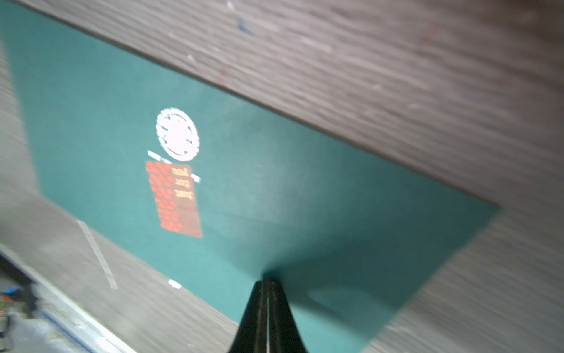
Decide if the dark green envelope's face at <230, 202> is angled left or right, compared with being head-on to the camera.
left
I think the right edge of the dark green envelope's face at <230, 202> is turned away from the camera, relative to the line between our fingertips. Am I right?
nope
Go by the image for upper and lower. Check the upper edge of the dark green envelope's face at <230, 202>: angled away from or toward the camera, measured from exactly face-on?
toward the camera
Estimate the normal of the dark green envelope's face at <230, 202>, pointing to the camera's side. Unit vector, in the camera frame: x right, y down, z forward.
x=-0.28, y=0.35, z=-0.89
